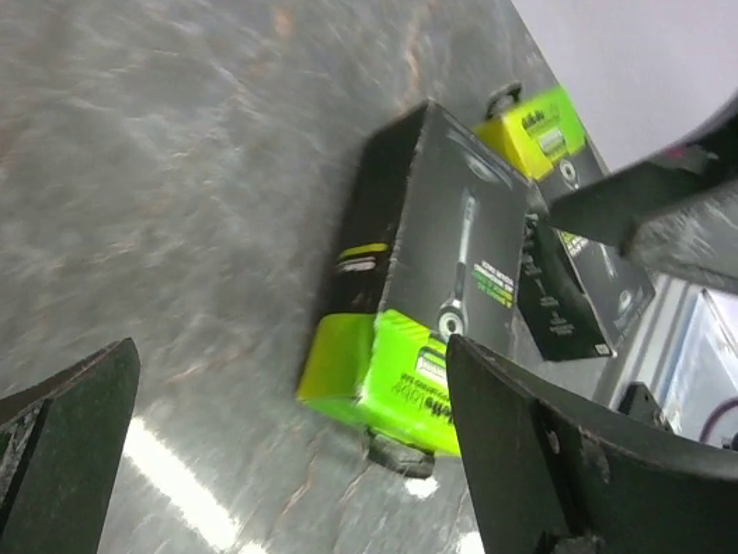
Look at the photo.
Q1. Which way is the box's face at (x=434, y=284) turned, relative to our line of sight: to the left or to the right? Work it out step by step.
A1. Normal (right, down, forward): (0.64, -0.19, -0.74)
Result: right

